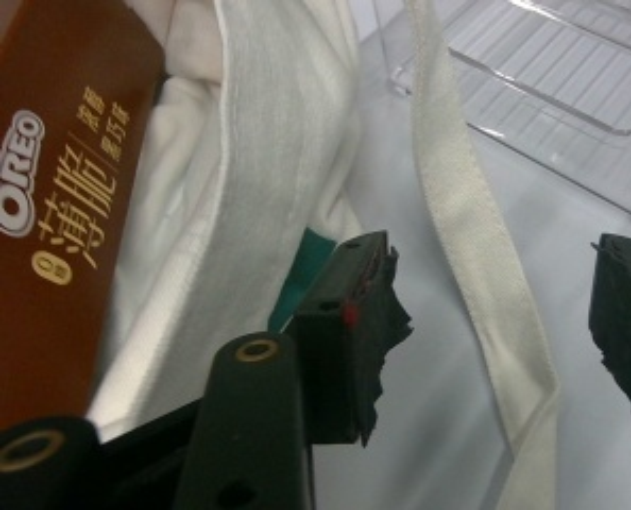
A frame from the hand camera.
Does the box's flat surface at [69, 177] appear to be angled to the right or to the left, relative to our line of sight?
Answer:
To the right.
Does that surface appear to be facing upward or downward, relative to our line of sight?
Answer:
Upward.
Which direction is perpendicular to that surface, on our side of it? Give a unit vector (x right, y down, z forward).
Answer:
(0.92, -0.21, -0.32)
